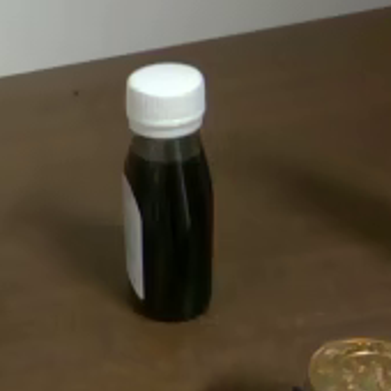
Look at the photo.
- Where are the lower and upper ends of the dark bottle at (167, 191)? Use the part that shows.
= (172, 321) and (163, 62)
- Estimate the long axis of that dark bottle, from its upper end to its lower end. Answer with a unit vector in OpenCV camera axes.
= (0.01, 0.88, 0.48)
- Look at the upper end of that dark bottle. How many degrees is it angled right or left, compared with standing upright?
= 1 degree left
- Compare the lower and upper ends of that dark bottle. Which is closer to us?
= upper
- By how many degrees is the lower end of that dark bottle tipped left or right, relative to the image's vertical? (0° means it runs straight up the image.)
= 2 degrees right
